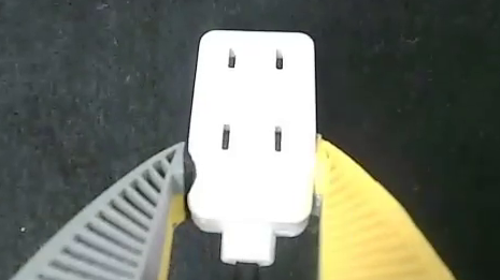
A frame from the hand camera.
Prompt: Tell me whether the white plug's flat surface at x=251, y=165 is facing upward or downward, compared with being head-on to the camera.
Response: up

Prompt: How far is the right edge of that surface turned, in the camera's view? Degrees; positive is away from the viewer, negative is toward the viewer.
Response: -1

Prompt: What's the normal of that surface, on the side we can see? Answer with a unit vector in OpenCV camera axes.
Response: (-0.01, -0.52, -0.85)

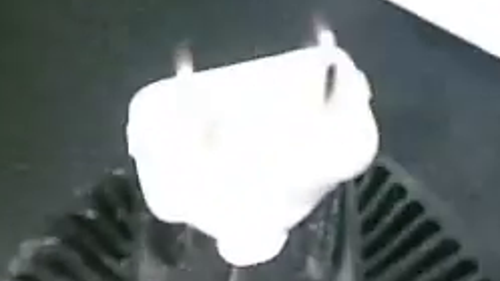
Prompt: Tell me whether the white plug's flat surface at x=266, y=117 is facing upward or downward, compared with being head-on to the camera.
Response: up

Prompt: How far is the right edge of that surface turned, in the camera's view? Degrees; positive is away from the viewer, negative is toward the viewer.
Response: -1

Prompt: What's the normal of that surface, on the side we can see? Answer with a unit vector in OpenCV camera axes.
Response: (-0.03, -0.29, -0.96)

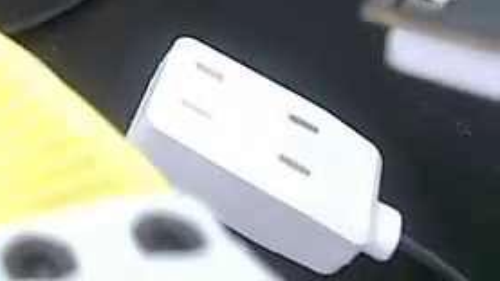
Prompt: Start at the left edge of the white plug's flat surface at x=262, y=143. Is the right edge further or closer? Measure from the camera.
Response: further

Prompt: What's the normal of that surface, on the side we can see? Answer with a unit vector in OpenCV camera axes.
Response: (0.39, -0.54, -0.75)

